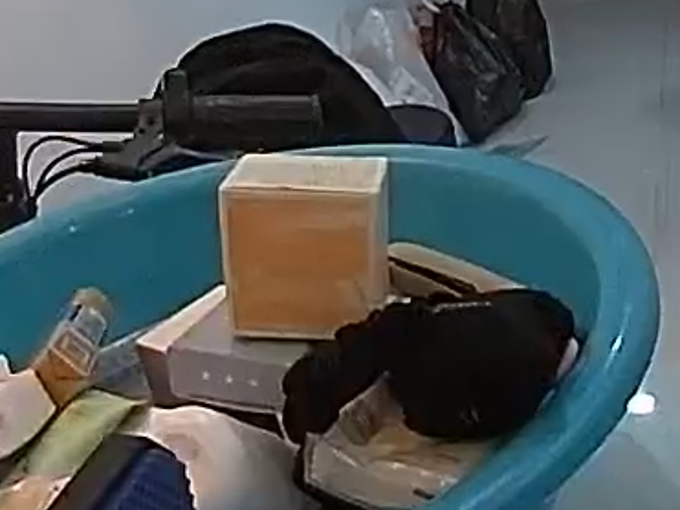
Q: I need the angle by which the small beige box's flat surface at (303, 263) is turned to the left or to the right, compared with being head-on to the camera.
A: 9 degrees to the left
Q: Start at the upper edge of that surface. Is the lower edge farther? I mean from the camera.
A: yes
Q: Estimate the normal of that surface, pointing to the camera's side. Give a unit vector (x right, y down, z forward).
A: x=-0.12, y=0.34, z=-0.93
